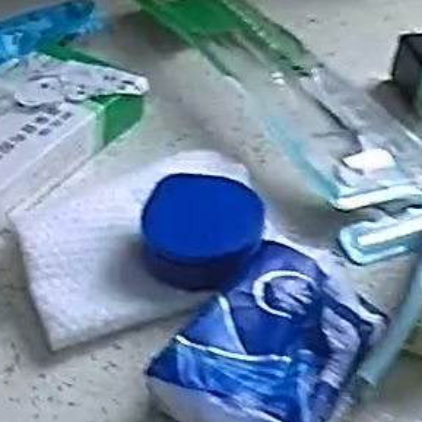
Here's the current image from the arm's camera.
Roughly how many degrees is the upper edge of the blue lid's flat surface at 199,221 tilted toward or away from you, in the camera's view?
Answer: 47° away.
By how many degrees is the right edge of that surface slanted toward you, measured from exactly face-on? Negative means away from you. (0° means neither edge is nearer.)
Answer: -1
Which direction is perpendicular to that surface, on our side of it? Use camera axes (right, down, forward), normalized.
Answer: (0.03, -0.73, -0.68)
